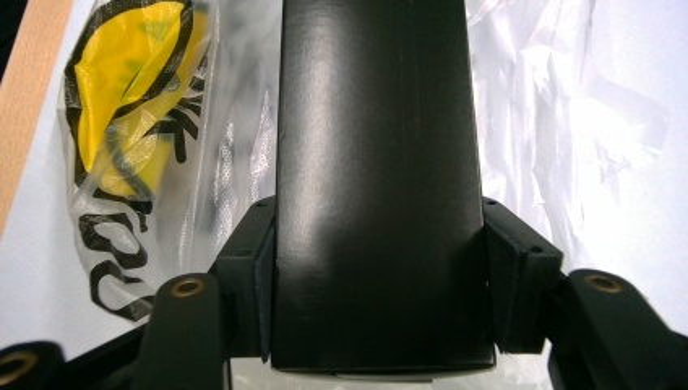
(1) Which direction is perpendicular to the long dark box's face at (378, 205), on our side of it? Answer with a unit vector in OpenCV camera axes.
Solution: x=0.00, y=-0.21, z=-0.98
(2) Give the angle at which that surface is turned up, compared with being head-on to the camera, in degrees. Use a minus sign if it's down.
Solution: 10
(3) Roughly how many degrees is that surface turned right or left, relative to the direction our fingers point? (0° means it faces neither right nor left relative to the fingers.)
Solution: left by 1°
